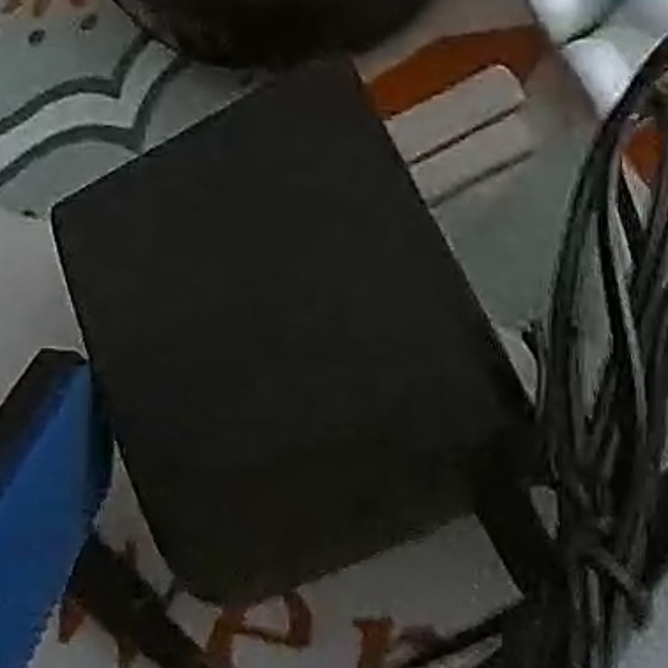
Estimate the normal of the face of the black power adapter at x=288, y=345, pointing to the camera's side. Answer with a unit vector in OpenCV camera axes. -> (-0.27, -0.25, -0.93)
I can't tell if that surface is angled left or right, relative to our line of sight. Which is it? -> Left
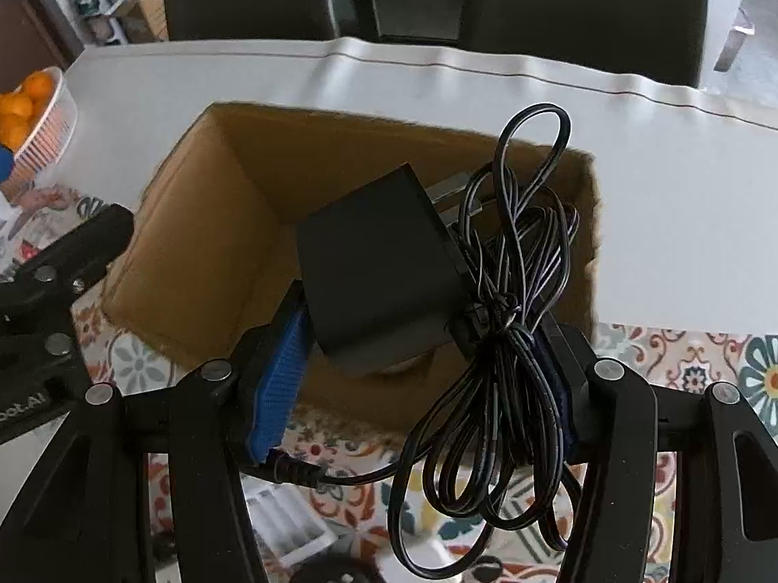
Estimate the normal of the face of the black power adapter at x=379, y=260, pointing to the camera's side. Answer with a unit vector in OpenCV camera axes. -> (-0.30, -0.44, -0.85)
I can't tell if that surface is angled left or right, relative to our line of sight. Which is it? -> Left
